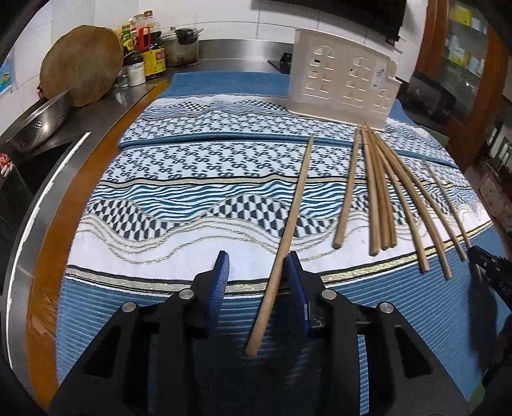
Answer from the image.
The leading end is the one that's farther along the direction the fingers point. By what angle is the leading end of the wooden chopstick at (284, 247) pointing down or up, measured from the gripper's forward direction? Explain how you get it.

Ends: upper (311, 135); lower (249, 355)
Axis, lower to upper (right, down, forward): (0.31, -0.72, 0.62)
Fingers: (0.00, -0.27, 0.96)
Result: up by 34 degrees

